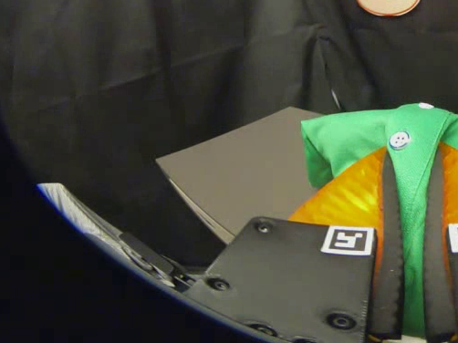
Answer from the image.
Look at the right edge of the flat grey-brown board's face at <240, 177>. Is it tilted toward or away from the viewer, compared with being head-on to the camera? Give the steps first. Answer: Normal (right, down, forward): [-0.26, -0.77, -0.58]
Result: toward
